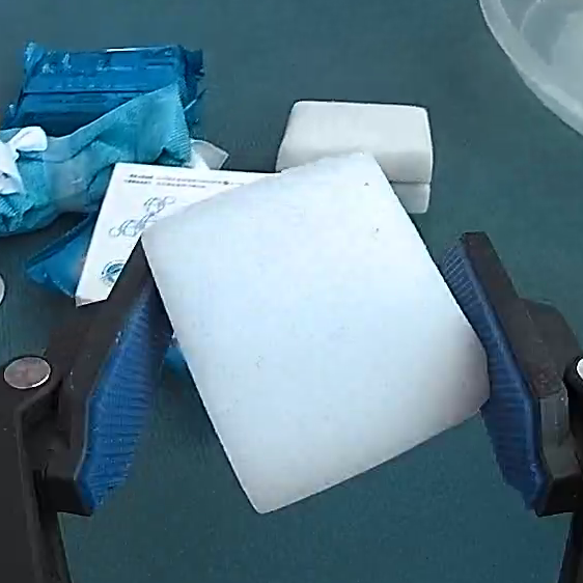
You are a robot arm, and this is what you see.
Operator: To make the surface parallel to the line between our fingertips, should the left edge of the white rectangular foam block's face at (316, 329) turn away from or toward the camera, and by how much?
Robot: Turn it away from the camera by 1 degree
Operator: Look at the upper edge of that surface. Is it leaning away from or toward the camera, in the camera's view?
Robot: Away from the camera
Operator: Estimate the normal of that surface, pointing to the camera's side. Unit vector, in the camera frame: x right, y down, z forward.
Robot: x=-0.02, y=-0.27, z=-0.96
